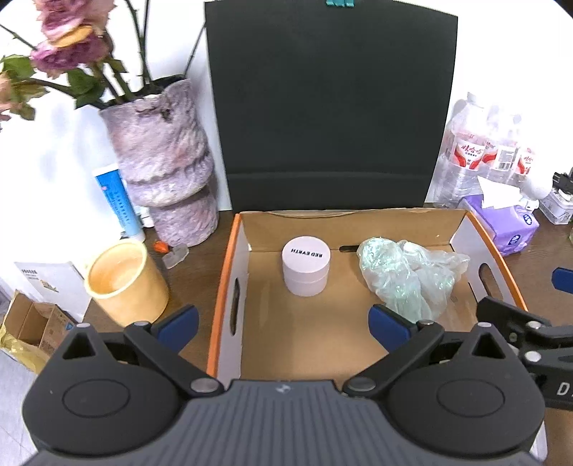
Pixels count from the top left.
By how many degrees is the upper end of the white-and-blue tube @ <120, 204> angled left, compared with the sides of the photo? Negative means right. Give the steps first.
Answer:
Ends: upper <103, 164>; lower <139, 243>
Result: 25
